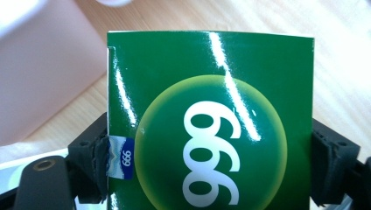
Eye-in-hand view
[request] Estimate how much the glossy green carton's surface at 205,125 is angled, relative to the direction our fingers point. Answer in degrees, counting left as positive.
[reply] 1
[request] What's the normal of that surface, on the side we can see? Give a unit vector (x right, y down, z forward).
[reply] [-0.01, 0.03, -1.00]
